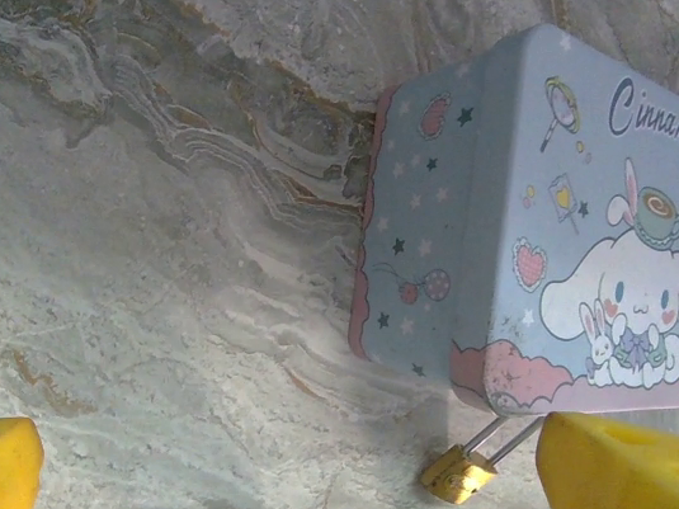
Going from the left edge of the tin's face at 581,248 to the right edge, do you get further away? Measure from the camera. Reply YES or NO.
YES

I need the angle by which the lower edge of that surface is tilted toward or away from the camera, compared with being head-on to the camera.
away by 5 deg

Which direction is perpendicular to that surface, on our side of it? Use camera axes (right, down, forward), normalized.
x=0.57, y=0.05, z=-0.82

